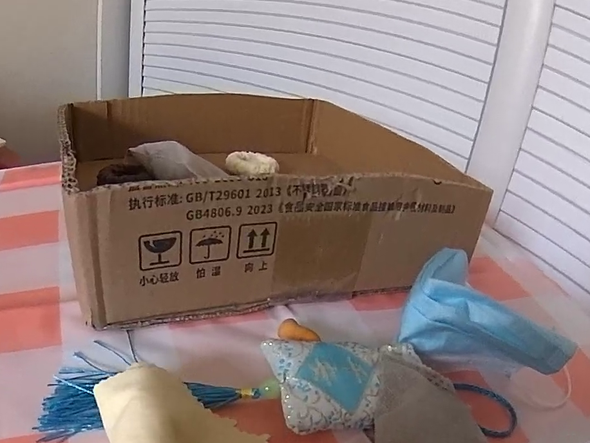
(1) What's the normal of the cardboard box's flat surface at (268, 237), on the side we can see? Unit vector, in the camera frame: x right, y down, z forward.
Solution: [0.43, 0.44, -0.79]
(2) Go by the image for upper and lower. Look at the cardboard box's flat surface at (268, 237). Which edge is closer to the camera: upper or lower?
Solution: upper
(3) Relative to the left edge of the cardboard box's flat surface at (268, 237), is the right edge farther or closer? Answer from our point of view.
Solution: farther
